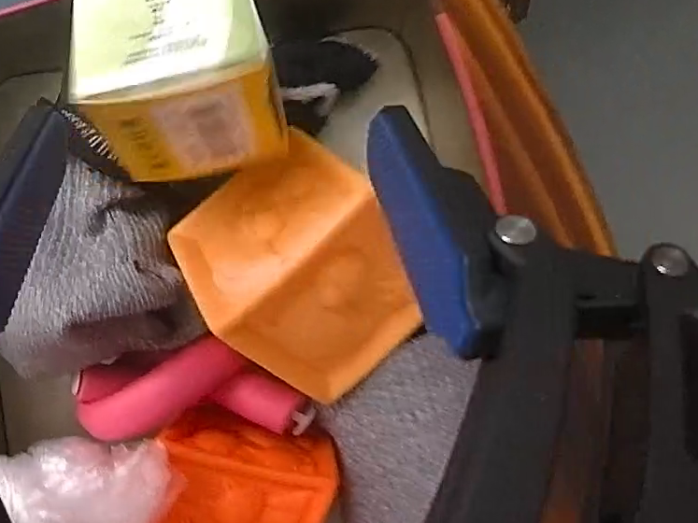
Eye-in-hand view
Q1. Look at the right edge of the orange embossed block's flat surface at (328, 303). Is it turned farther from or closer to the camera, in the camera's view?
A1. Farther

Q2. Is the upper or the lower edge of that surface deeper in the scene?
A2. Lower

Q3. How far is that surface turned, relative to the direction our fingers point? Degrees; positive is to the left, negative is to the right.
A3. -18

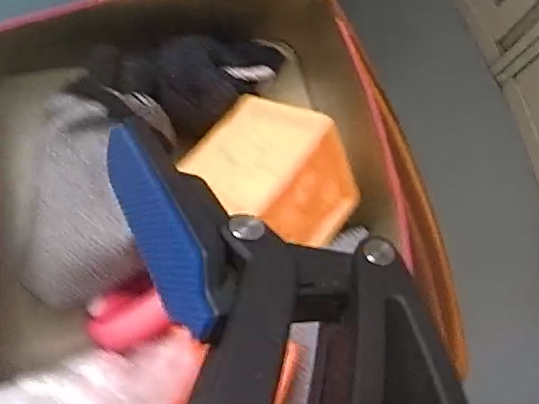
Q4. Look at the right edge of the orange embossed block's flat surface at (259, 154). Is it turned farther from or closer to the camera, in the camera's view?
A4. Closer

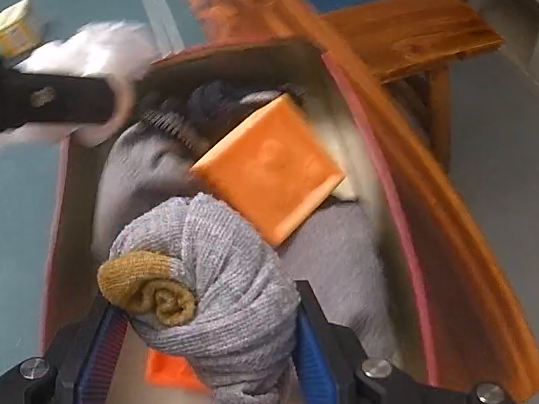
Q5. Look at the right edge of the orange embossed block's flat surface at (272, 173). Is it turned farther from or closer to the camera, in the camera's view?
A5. Farther

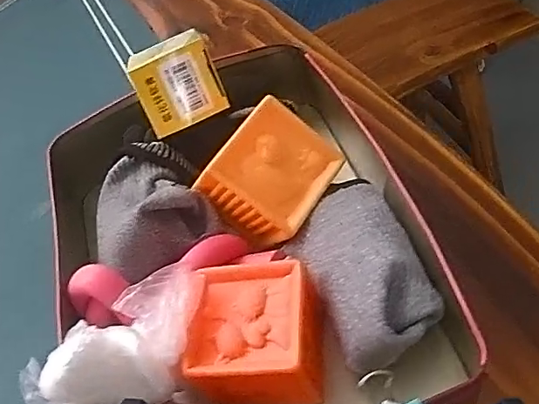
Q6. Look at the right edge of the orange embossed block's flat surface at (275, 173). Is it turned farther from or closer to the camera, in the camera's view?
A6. Farther

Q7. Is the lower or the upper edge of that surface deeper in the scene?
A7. Upper

